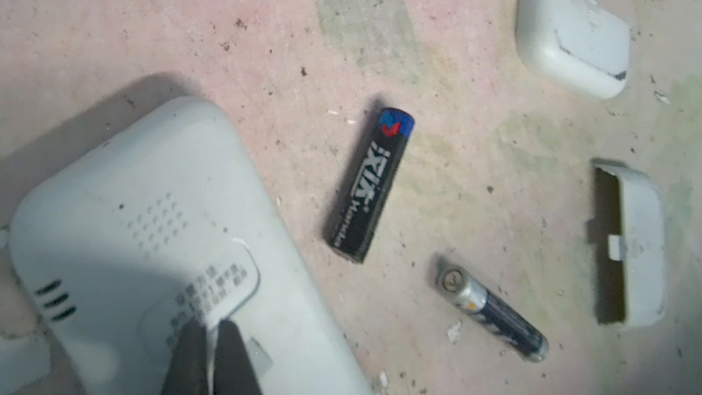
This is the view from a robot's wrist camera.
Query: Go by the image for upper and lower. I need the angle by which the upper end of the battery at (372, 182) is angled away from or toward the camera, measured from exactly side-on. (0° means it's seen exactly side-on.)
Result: 14° away
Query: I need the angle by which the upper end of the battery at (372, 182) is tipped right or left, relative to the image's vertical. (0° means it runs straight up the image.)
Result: 21° right
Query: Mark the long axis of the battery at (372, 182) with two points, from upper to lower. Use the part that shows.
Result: (400, 110) and (343, 256)
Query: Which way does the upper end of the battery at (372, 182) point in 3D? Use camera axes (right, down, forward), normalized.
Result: [0.40, -0.90, 0.19]
